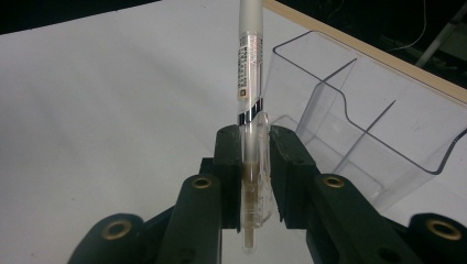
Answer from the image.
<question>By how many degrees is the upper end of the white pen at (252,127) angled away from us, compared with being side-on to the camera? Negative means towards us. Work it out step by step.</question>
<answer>Ends: upper (249,0); lower (255,253)
Axis, lower to upper (right, down, forward): x=-0.02, y=-1.00, z=0.09
Result: 8</answer>
